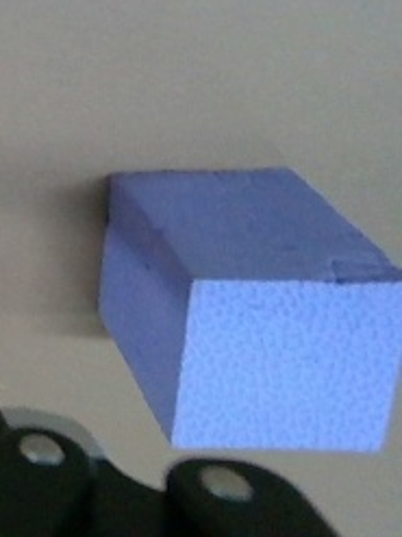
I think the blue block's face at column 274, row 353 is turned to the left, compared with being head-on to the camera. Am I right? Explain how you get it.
Normal (right, down, forward): [0.37, 0.52, -0.77]
Result: no
